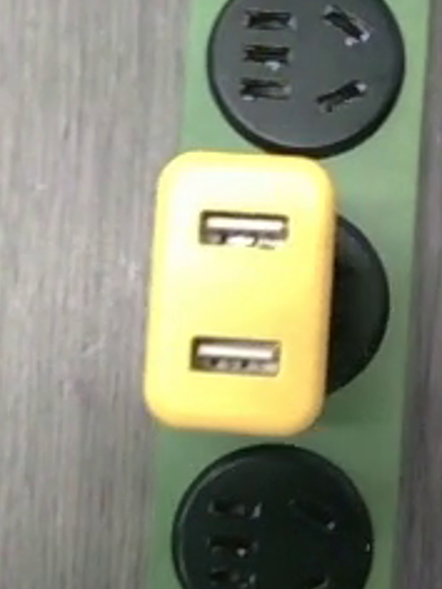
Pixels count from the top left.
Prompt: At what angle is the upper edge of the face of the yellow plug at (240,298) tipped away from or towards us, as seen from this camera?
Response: Away by 2 degrees

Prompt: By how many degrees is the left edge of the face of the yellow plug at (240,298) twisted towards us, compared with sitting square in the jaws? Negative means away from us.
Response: -1

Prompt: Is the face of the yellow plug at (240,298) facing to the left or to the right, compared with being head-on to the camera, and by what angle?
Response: Left by 1 degree

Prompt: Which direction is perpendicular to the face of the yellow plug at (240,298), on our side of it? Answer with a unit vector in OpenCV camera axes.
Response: (-0.03, -0.03, -1.00)

